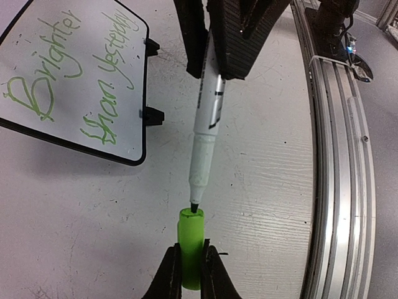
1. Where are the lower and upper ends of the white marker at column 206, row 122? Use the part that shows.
column 195, row 212 and column 215, row 33
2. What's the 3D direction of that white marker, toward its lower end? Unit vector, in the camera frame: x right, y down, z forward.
[-0.11, 0.98, 0.16]
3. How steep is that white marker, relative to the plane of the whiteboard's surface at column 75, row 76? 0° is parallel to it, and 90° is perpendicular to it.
29°
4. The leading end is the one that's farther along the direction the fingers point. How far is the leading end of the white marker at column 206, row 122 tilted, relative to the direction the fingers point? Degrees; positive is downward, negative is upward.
-73
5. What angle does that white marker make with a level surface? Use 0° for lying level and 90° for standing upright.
33°
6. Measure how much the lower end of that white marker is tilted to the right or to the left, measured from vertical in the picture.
6° left
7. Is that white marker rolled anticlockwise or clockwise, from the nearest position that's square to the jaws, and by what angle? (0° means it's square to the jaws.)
7° clockwise
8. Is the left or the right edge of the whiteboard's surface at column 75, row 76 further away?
Right
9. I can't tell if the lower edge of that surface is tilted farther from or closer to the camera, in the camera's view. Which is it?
Closer
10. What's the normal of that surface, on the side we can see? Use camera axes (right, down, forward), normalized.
[0.81, -0.31, -0.50]
